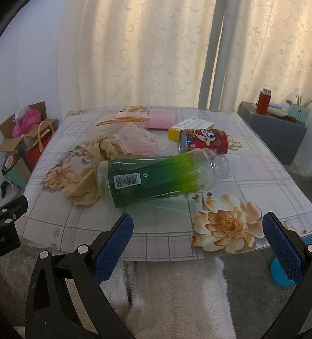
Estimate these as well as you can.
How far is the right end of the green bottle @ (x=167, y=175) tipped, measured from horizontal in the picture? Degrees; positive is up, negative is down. 10
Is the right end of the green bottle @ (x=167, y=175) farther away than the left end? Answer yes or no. yes
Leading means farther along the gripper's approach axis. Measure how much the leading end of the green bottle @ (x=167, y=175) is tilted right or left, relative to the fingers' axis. right by 63 degrees
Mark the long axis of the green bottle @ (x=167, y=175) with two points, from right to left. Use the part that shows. (x=237, y=163) and (x=98, y=187)
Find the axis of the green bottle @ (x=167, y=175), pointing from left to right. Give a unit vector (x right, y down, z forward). (0.97, -0.15, 0.18)
